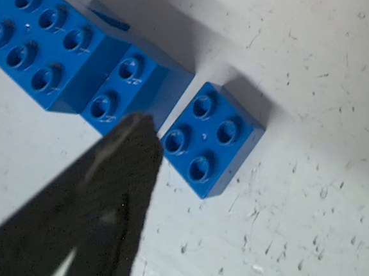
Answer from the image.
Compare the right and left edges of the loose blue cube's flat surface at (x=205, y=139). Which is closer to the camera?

Right.

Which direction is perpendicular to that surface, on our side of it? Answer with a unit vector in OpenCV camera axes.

x=-0.41, y=-0.09, z=-0.91

